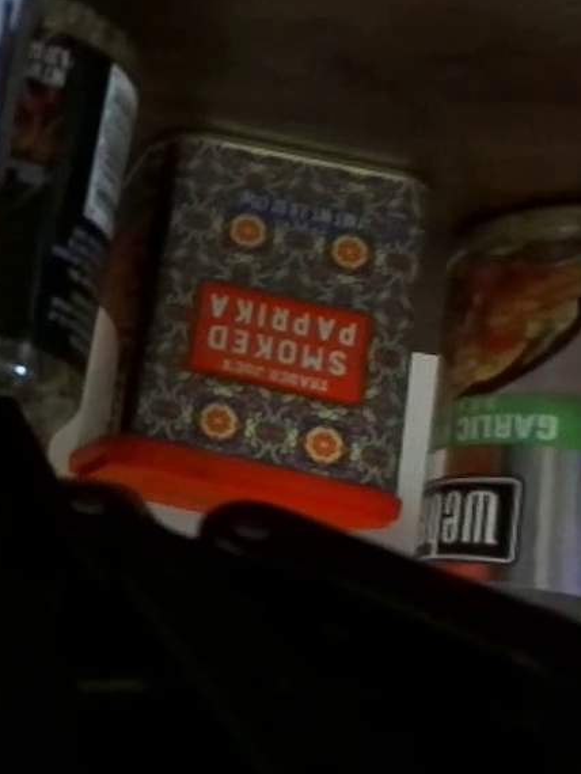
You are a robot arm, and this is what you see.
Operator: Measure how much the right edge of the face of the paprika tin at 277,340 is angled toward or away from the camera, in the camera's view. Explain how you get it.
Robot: Normal (right, down, forward): [0.42, -0.19, -0.89]
Result: 25 degrees away
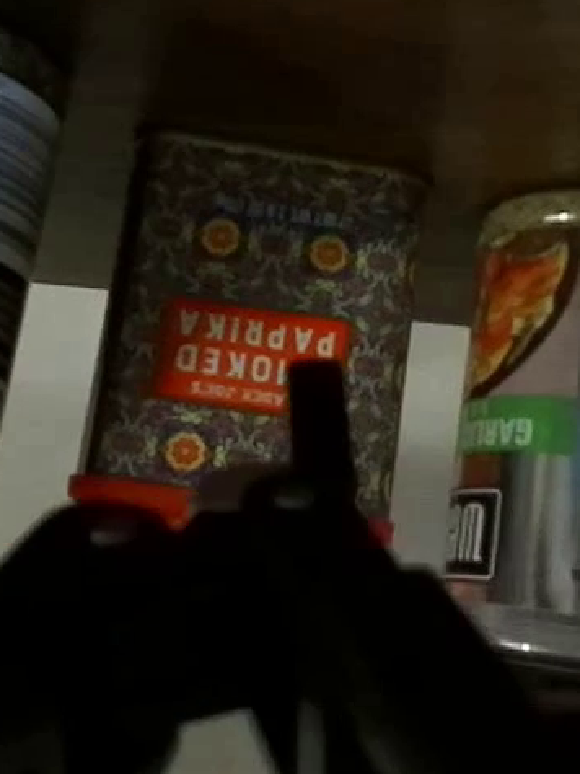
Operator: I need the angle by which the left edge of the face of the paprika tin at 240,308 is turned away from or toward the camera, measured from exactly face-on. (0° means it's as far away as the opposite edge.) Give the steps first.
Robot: Normal (right, down, forward): [0.09, -0.18, -0.98]
Result: 3 degrees toward
